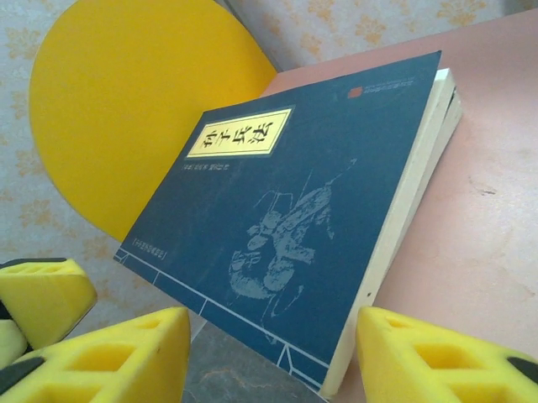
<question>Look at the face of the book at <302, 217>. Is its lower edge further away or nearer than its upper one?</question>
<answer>Nearer.</answer>
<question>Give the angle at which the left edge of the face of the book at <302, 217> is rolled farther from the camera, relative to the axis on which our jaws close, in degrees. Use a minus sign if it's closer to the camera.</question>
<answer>39</answer>
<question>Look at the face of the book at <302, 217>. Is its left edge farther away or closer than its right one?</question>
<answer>Farther away.</answer>
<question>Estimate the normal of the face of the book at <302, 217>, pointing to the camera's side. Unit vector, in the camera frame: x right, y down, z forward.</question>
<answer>x=-0.64, y=-0.47, z=-0.61</answer>
